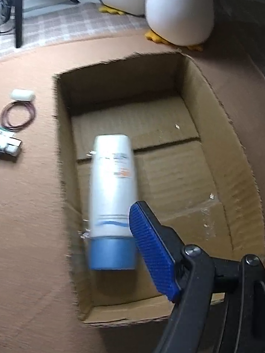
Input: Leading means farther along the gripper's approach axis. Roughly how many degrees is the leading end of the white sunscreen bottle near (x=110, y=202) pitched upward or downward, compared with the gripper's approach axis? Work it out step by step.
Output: Ends: upper (x=111, y=134); lower (x=106, y=270)
Axis, lower to upper (right, down, forward): (-0.04, -0.90, 0.44)
Fingers: (-0.31, -0.39, 0.86)
Result: Upward by 41 degrees.
